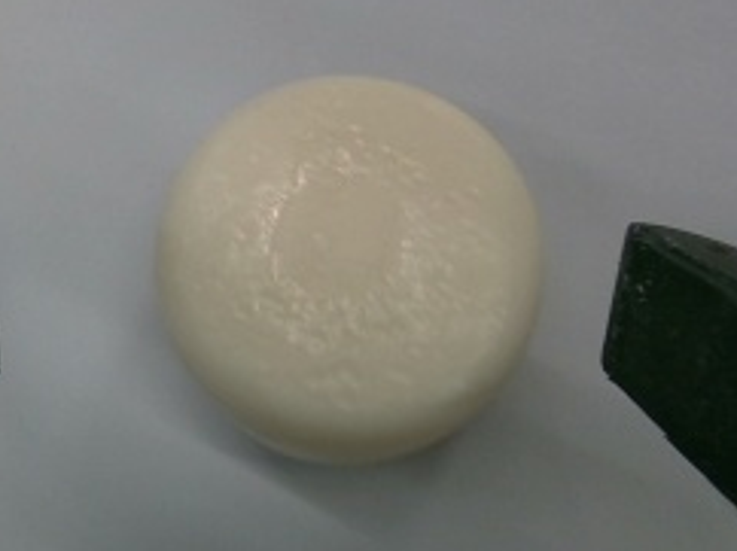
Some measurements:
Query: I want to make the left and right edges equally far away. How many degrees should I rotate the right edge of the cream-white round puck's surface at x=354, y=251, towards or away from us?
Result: Turn it towards us by 1 degree.
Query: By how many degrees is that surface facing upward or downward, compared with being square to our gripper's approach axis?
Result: Up by 36 degrees.
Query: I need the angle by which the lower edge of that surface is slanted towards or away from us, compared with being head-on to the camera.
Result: Towards by 15 degrees.
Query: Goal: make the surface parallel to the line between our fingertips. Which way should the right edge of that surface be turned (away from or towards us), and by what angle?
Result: Turn it away from us by 9 degrees.
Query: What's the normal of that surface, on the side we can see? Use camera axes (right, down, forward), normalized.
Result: (0.03, -0.22, -0.97)
